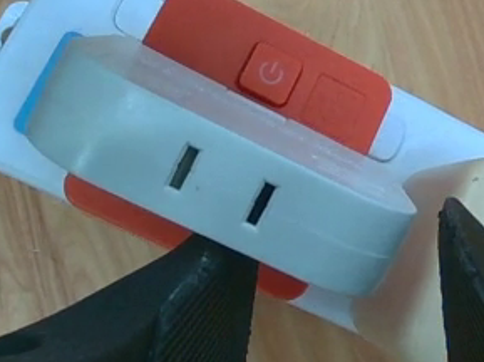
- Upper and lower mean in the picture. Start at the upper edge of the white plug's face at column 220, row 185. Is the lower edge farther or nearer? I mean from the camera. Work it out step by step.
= Normal (right, down, forward): [-0.04, 0.22, -0.97]
Result: Farther
